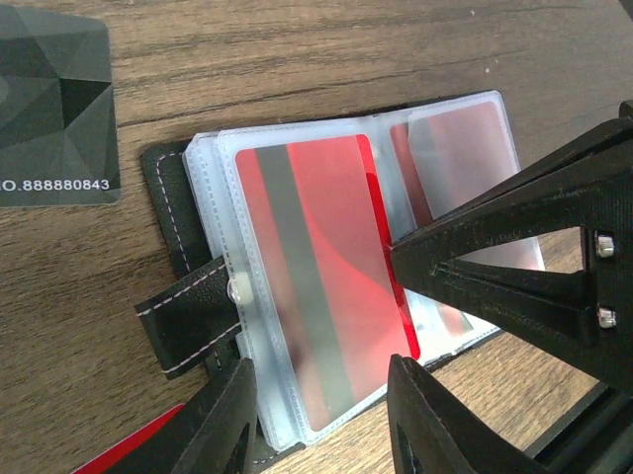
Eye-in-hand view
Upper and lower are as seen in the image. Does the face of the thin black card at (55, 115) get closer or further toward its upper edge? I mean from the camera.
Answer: further
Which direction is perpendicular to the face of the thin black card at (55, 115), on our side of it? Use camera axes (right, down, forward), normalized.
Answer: x=0.43, y=-0.08, z=-0.90
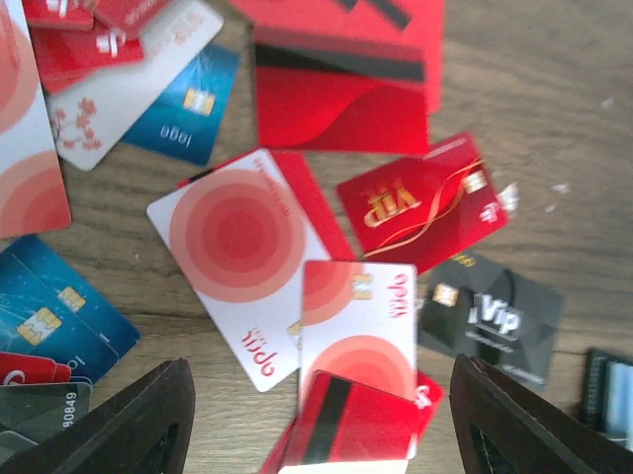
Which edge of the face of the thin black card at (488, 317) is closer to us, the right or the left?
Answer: left
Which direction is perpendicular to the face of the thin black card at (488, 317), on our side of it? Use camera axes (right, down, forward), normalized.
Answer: x=0.32, y=-0.11, z=-0.94
